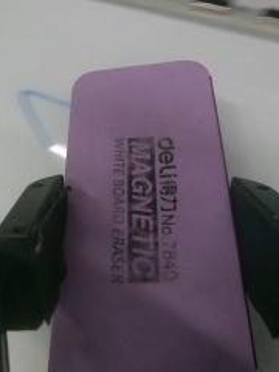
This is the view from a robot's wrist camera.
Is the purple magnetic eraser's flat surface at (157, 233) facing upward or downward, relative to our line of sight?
upward
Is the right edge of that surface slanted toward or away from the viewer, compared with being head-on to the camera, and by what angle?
toward the viewer by 2 degrees
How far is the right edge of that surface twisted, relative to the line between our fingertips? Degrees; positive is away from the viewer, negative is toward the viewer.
-10
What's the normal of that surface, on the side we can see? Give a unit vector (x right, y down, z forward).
[-0.09, -0.40, -0.91]
